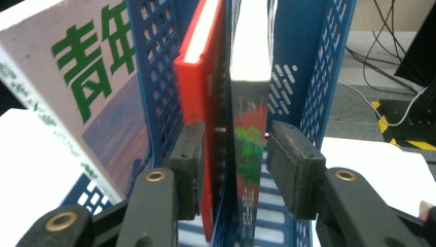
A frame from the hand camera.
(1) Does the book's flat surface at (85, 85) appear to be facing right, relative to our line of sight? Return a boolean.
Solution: true
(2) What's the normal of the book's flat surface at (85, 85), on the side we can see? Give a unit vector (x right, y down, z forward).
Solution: (0.97, 0.13, -0.21)
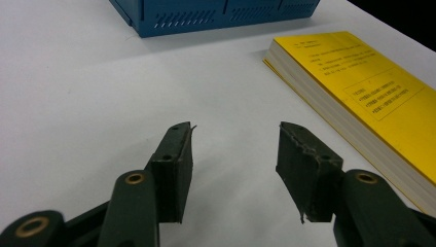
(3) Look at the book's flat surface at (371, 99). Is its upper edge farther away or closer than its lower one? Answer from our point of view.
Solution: farther away
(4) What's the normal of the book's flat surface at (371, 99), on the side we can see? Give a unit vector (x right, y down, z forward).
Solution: (0.25, -0.62, -0.74)
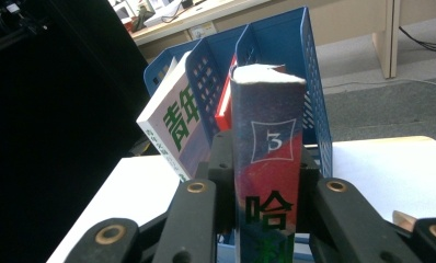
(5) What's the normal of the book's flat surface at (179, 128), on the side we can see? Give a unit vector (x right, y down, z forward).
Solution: (0.87, -0.06, -0.49)
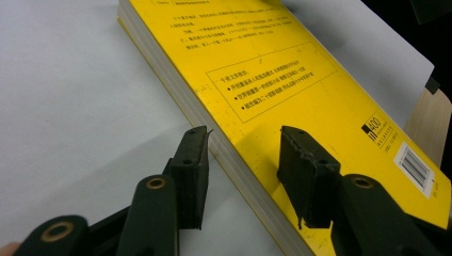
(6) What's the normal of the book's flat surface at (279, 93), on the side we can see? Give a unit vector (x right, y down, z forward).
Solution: (0.40, -0.46, -0.79)
